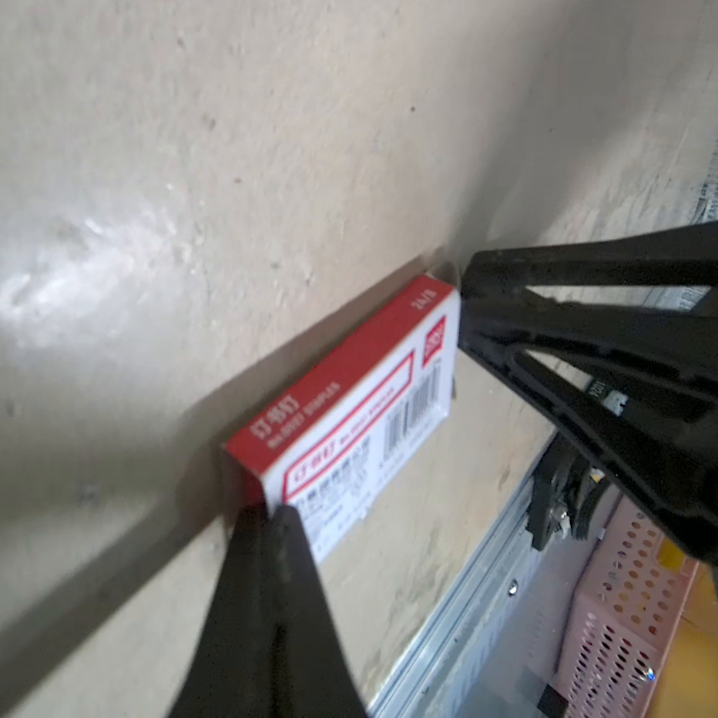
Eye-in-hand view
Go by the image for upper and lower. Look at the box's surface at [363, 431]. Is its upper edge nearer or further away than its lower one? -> nearer
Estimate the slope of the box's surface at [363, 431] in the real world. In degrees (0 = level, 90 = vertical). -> 2°
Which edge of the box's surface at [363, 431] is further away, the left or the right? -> the right edge
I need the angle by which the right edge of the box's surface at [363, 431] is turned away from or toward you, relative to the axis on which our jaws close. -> 43° away from me
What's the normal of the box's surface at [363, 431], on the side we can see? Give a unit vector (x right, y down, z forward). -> x=0.80, y=0.37, z=-0.48
